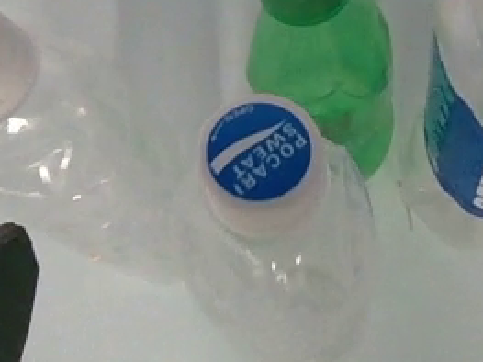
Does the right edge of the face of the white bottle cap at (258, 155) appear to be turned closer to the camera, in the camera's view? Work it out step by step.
Normal (right, down, forward): [-0.17, -0.13, -0.98]
Result: yes

